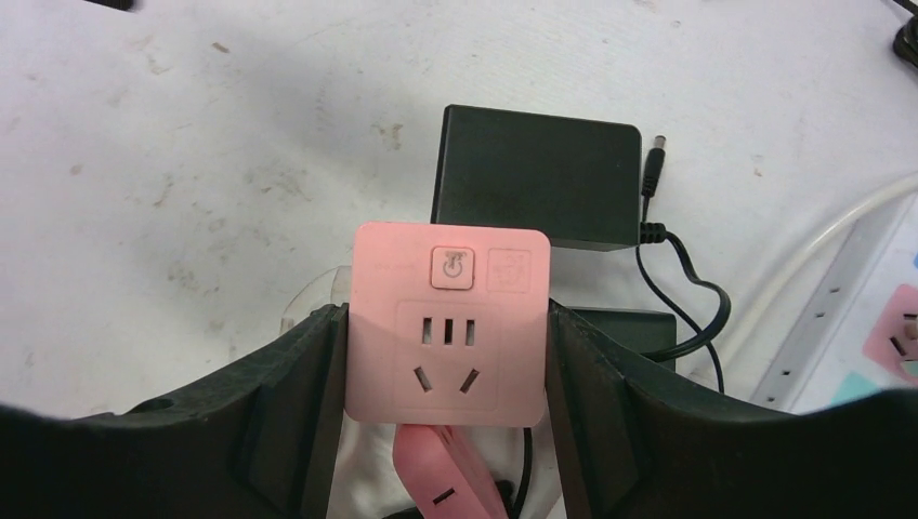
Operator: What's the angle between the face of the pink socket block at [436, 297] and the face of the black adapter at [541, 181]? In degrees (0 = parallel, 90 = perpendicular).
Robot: 1°
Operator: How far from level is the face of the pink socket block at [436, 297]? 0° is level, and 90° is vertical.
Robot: 12°
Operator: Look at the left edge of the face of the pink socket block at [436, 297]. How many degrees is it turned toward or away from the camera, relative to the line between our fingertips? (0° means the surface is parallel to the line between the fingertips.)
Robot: 3° toward the camera
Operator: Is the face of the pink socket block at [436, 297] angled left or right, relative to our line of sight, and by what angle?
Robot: 1° right
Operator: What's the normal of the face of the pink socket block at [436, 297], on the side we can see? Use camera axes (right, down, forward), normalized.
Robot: x=0.07, y=-0.11, z=-0.99
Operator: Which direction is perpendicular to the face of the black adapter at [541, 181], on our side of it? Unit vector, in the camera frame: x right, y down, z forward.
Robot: x=0.07, y=-0.13, z=-0.99
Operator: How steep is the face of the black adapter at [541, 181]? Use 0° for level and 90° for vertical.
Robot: 11°
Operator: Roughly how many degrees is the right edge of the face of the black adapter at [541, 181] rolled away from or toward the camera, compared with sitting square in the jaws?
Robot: 3° away from the camera
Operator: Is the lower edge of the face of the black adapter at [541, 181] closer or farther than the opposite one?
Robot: Closer
